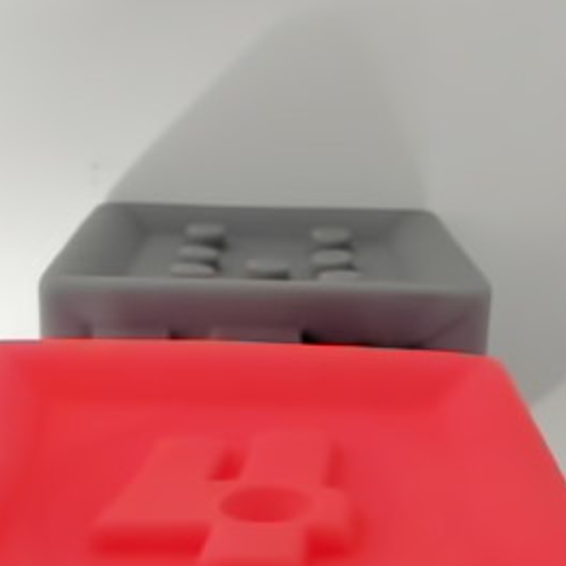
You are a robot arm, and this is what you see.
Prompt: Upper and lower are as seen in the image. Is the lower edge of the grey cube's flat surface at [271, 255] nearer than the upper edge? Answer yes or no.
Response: Yes

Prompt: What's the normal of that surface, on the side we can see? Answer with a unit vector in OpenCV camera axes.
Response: (0.03, -0.97, -0.22)

